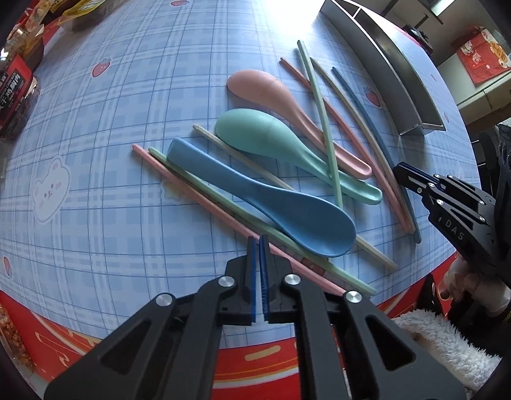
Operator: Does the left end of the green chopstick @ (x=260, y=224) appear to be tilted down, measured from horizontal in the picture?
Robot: nope
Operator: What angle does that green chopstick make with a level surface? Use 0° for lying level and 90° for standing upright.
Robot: 1°
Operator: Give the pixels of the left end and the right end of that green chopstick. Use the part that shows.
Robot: (x=148, y=148) and (x=375, y=293)
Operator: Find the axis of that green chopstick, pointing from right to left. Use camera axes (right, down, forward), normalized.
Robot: (-0.84, -0.55, -0.06)
